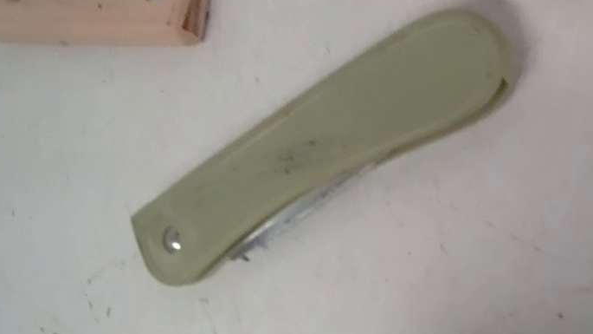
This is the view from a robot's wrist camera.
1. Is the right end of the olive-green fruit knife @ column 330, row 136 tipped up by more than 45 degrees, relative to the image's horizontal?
no
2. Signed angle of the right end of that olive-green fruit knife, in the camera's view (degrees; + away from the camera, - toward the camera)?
-29
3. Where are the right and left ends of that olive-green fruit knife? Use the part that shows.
column 502, row 28 and column 138, row 257
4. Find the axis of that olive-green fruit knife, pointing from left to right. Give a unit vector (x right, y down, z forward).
(0.74, -0.45, -0.49)
